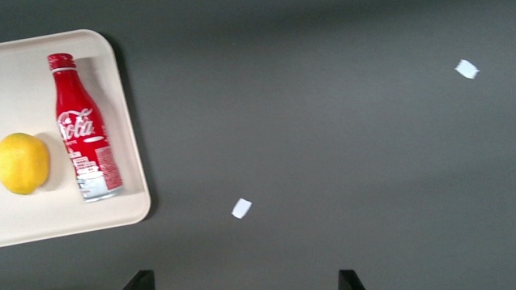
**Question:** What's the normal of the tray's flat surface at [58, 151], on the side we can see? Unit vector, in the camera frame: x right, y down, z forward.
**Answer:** (0.02, 0.10, -0.99)

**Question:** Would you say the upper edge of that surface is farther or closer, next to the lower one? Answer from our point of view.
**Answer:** closer

